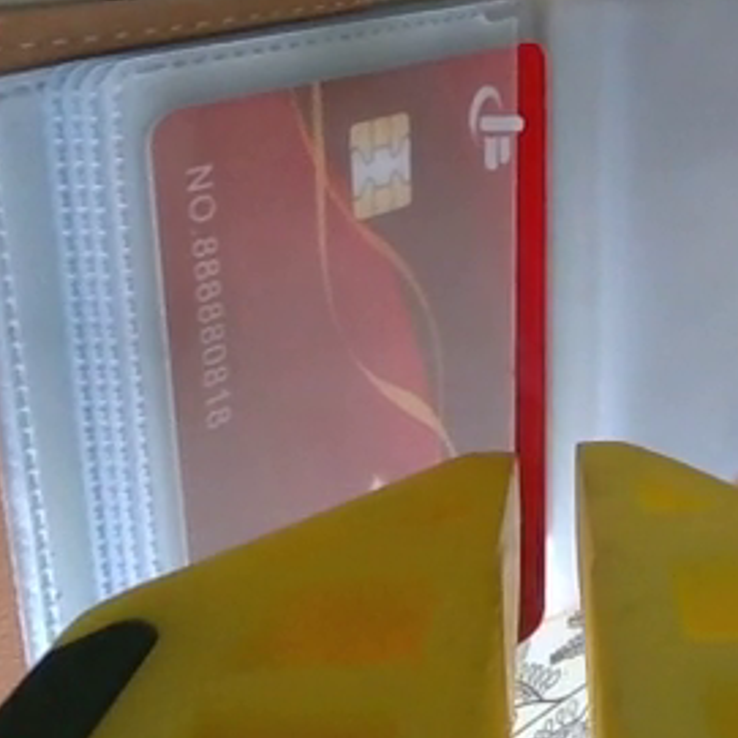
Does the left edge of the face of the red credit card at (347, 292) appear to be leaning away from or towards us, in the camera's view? towards
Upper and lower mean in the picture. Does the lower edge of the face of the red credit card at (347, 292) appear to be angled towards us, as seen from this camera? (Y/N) N
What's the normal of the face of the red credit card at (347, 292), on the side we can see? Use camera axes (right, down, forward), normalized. (0.65, 0.31, -0.70)
